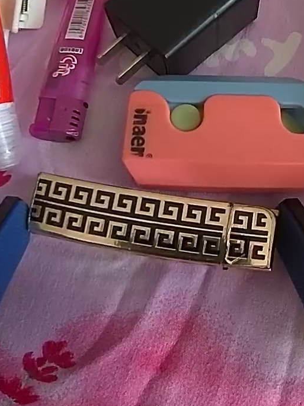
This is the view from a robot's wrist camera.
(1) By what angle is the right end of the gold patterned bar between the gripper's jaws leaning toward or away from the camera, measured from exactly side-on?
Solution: Toward the camera by 6°.
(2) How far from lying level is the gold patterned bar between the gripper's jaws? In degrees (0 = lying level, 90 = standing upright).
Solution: 2°.
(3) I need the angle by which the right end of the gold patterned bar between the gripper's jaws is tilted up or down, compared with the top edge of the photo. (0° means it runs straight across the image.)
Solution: Down by 11°.
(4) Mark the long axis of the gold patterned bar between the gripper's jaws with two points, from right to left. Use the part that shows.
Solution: (276, 243) and (31, 195)
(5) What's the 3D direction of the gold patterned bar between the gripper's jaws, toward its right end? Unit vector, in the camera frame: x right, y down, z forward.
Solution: (0.98, 0.19, -0.10)
